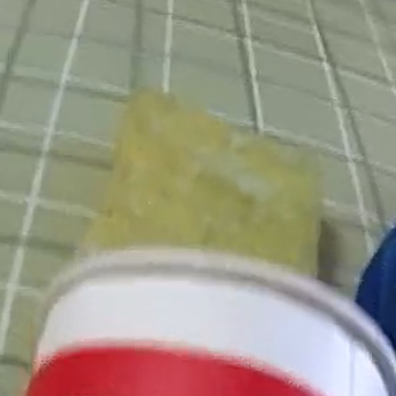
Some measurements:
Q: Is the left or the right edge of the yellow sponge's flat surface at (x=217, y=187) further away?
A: The right edge
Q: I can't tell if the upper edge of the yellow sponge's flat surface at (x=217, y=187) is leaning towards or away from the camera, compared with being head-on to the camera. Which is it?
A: Away from the camera
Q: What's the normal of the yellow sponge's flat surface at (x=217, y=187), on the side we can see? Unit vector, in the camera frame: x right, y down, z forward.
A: [0.31, -0.72, -0.63]
